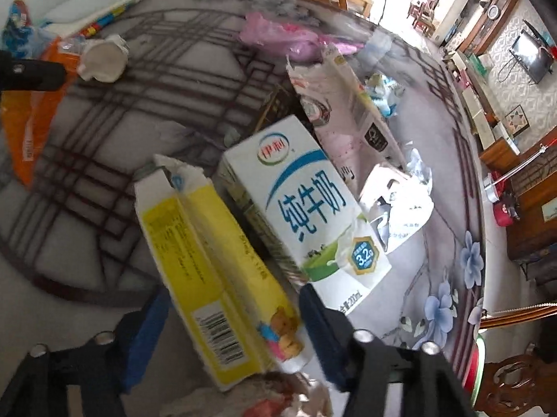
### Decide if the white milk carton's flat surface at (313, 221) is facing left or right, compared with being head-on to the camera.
Right.

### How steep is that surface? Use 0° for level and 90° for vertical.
12°.

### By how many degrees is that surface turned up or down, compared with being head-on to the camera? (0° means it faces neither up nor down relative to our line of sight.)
Up by 8°.

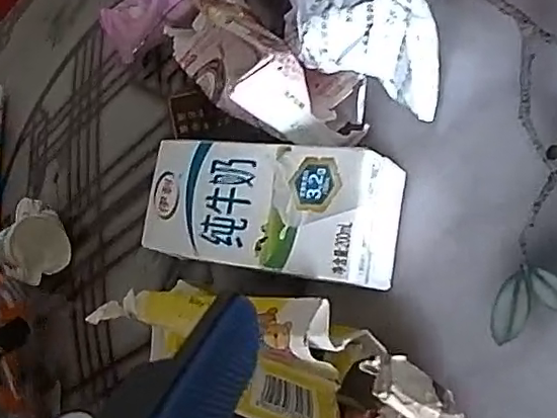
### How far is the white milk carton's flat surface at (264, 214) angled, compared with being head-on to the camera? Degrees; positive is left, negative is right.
34

